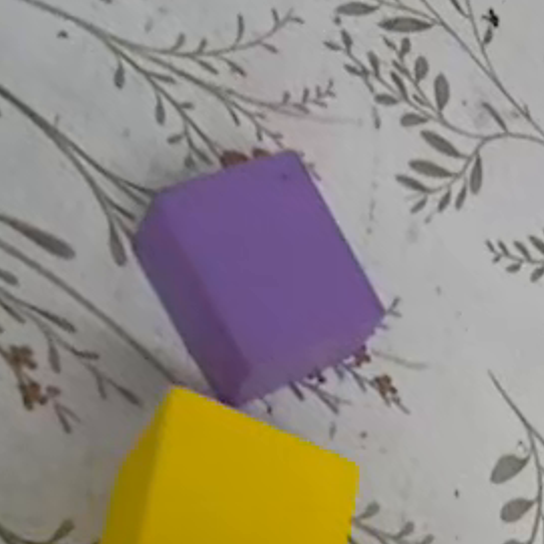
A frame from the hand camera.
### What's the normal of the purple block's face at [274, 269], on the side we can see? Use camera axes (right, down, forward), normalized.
[0.36, -0.49, -0.80]

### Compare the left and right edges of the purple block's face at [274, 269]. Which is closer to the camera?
The left edge

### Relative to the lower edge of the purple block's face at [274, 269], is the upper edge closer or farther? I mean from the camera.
Farther

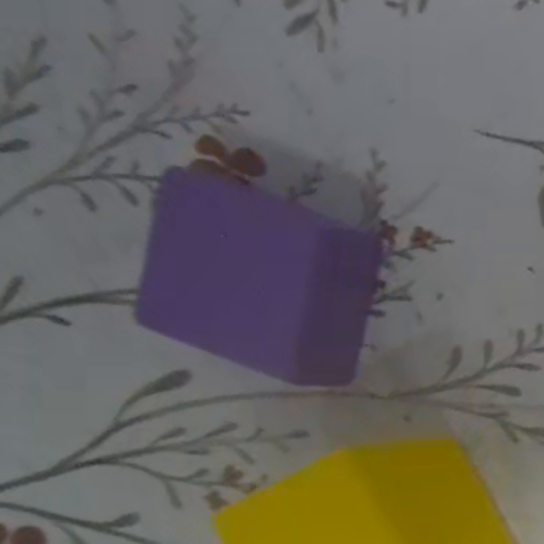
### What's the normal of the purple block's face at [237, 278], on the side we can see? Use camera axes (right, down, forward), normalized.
[-0.65, -0.01, -0.76]

